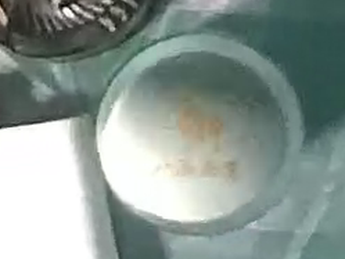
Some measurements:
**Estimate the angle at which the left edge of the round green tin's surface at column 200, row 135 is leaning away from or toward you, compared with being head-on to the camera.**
away from me by 1 degree

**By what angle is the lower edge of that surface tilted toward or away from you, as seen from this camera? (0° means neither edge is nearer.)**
away from me by 8 degrees

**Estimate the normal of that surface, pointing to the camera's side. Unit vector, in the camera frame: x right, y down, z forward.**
[-0.06, 0.13, -0.99]

